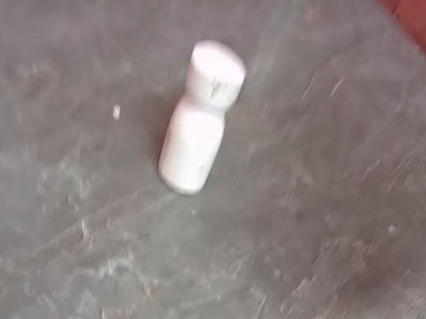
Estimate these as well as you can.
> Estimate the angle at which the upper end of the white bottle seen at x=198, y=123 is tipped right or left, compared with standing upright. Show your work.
Ends: upper x=223, y=45; lower x=177, y=191
Axis, lower to upper (right, down, forward): (0.34, -0.79, -0.51)
Up: (0.34, -0.74, -0.57)
Result: Left by 1 degree.
